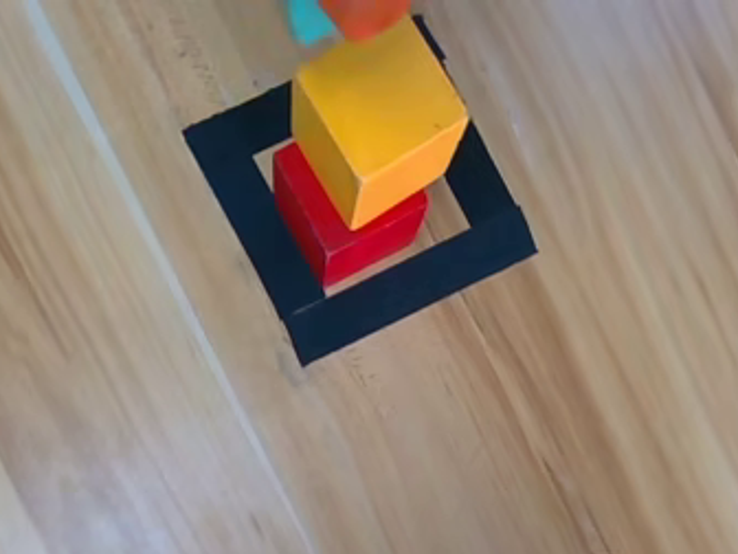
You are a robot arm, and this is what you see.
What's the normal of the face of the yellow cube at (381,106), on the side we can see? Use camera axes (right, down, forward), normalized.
(0.05, -0.31, -0.95)
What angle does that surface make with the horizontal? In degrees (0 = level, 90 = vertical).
3°
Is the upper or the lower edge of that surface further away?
the upper edge
